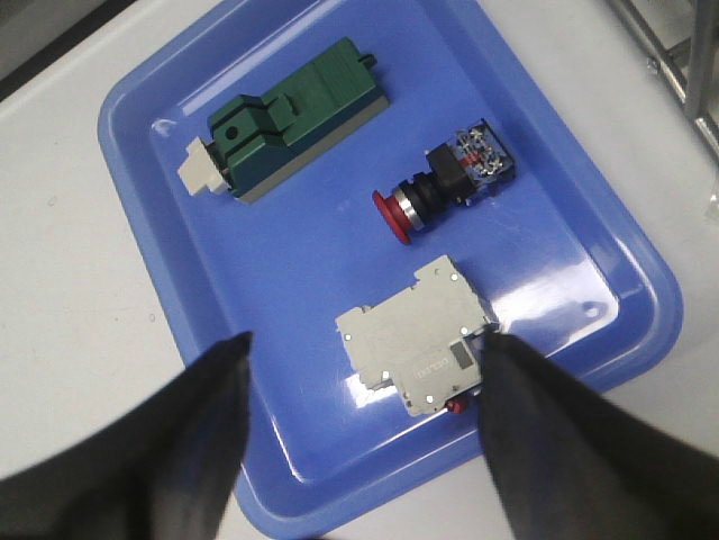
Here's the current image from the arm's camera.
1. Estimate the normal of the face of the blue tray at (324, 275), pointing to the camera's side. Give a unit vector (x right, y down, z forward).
(-0.33, -0.13, -0.94)
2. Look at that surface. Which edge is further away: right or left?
the left edge
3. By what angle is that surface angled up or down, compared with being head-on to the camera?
up by 8°
